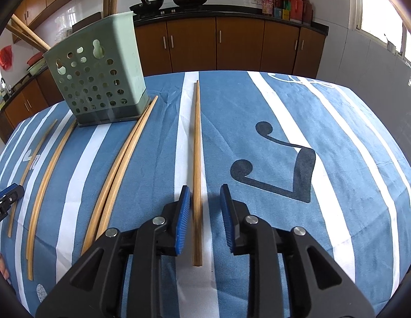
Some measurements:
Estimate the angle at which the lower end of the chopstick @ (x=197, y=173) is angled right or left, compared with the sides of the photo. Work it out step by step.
Ends: lower (x=198, y=266); upper (x=198, y=80)
Result: 0 deg.
